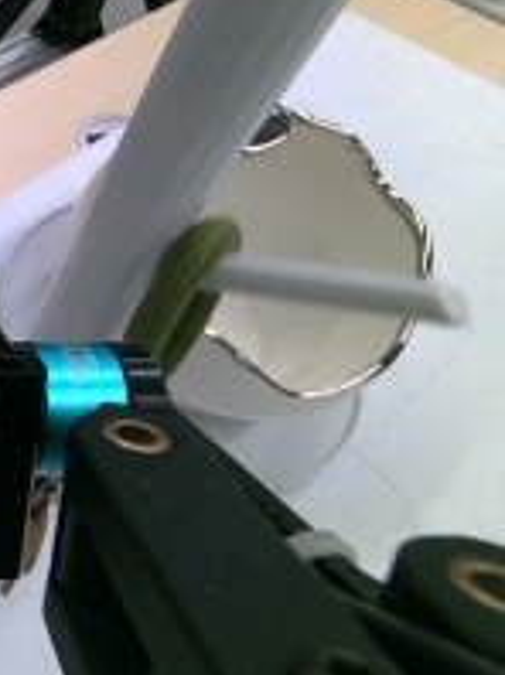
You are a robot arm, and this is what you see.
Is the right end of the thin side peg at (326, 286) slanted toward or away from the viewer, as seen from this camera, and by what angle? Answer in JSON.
{"direction": "toward", "degrees": 19}
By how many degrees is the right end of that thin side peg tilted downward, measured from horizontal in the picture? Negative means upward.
8
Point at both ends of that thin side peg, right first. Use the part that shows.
(471, 307) and (205, 268)
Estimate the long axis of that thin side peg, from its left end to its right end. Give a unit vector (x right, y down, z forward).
(0.90, 0.20, -0.38)
